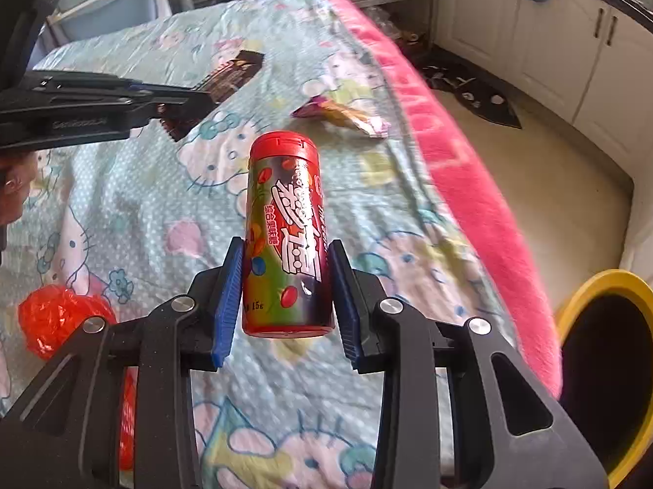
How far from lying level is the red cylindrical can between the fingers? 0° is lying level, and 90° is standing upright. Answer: 4 degrees
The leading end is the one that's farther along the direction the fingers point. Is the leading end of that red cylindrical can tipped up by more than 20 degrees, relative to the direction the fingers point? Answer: Yes
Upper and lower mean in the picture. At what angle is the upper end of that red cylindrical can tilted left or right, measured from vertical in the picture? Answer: 0 degrees
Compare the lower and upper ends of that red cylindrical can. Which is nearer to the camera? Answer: Lower
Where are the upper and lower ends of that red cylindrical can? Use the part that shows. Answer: x=286, y=130 and x=288, y=337
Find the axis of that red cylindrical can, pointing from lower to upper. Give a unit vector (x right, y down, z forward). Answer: x=-0.07, y=-0.91, z=0.40
